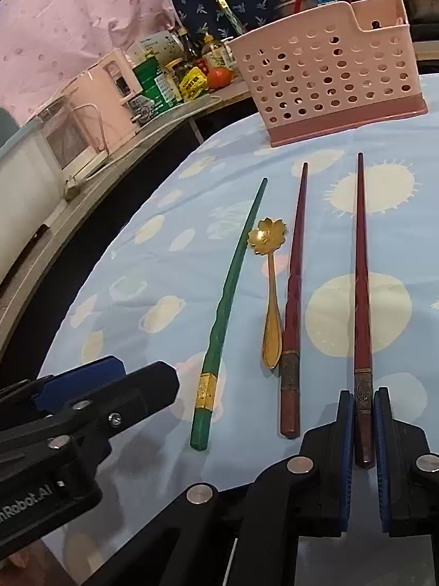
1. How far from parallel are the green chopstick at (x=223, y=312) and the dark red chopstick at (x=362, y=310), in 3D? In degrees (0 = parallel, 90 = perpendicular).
3 degrees
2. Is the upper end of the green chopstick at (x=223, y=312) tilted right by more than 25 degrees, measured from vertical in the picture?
No
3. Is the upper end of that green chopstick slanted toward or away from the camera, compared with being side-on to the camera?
Away
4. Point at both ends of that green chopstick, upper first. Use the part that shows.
(x=266, y=178) and (x=198, y=450)
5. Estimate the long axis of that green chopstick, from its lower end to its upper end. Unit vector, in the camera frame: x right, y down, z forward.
x=0.22, y=-0.74, z=0.64
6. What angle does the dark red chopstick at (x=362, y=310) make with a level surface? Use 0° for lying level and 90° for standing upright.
1 degree
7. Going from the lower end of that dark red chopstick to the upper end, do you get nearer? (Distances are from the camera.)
No
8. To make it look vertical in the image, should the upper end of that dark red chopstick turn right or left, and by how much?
Turn it right by 1 degree
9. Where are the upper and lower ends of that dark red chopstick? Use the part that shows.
(x=360, y=153) and (x=364, y=468)
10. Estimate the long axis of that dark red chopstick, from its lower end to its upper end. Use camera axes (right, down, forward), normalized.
x=0.26, y=-0.75, z=0.61
